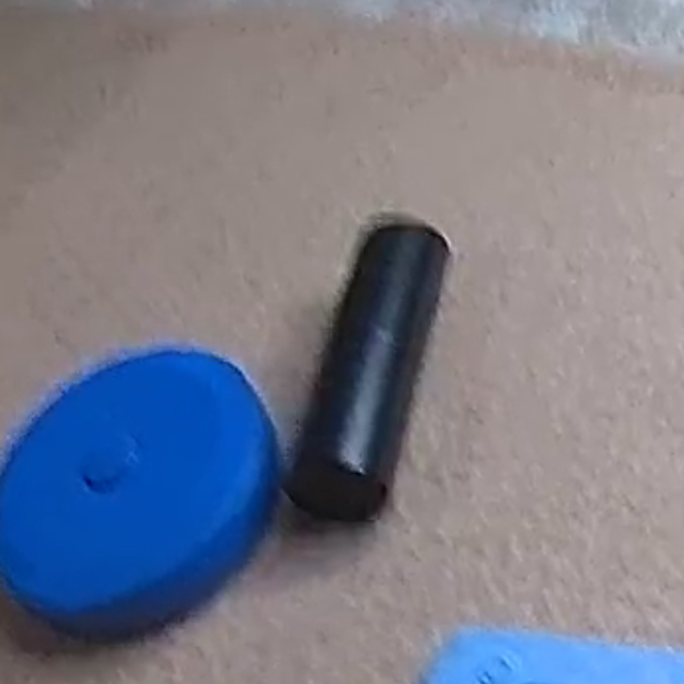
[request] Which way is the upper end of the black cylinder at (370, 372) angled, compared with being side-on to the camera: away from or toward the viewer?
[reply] Away
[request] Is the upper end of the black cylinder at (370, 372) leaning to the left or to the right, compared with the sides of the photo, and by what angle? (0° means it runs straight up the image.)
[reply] 16 degrees right
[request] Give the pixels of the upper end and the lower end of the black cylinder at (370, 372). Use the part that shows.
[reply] (417, 219) and (328, 528)
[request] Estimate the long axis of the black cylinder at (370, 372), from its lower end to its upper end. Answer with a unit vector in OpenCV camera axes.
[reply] [0.22, -0.78, 0.59]
